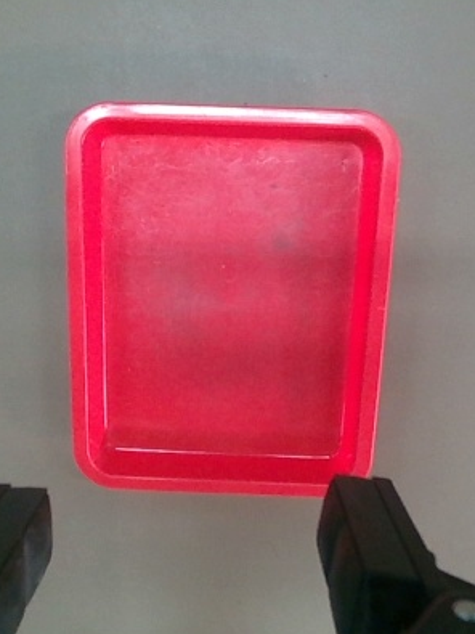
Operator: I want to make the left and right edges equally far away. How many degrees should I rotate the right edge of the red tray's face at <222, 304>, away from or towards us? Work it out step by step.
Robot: Normal (right, down, forward): x=-0.01, y=0.26, z=-0.97
Result: turn it 2 deg away from us
